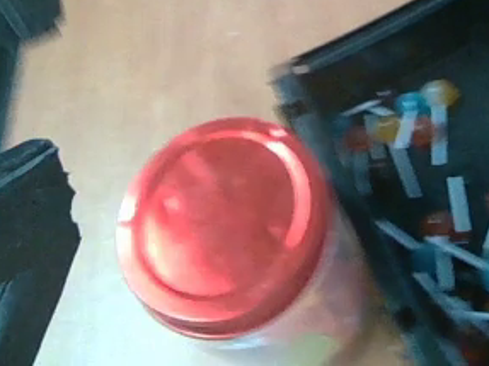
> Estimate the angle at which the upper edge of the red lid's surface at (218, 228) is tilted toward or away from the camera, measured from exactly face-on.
away by 19 degrees
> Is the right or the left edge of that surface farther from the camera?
left
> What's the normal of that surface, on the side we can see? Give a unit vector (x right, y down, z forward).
(-0.27, -0.36, -0.89)
